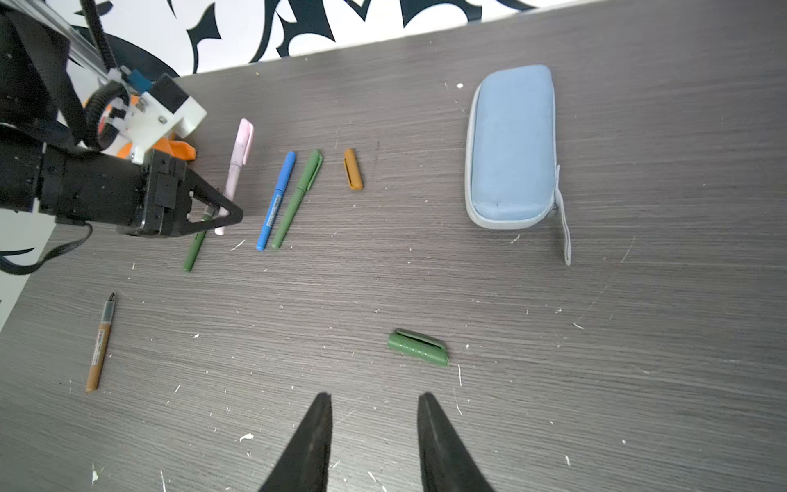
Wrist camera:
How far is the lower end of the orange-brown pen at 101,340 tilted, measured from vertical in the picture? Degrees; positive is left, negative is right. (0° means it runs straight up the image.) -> 12
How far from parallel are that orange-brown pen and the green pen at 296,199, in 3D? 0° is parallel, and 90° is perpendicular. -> 34 deg
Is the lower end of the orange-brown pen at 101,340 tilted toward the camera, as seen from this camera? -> yes
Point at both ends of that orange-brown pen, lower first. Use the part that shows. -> 90,392 and 112,292
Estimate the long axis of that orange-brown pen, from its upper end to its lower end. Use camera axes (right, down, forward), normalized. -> x=0.19, y=0.89, z=-0.41
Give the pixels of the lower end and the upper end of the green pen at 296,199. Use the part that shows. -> 273,247 and 320,151
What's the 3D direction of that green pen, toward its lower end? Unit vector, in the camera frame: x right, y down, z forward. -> x=-0.37, y=0.89, z=-0.25
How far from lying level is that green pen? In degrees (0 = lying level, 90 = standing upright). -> 1 deg
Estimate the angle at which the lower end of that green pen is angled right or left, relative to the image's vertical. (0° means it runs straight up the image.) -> 26 deg left
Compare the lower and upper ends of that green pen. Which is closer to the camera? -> lower
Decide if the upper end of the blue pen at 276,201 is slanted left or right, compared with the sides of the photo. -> right
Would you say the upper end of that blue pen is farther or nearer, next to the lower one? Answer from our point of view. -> farther
